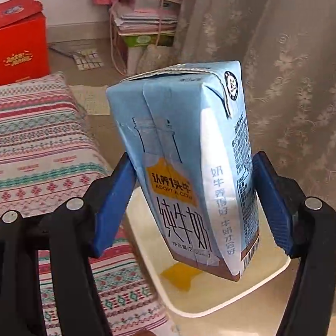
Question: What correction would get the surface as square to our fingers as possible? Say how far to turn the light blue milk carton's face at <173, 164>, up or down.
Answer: Turn it up by 4°.

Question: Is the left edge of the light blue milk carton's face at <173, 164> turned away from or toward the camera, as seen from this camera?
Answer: Away from the camera.

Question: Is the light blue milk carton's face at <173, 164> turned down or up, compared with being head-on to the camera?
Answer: Down.

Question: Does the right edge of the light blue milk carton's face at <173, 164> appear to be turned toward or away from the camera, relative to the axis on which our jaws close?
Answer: Toward the camera.

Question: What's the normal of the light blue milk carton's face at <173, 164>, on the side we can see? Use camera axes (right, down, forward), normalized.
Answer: x=-0.55, y=0.50, z=-0.67

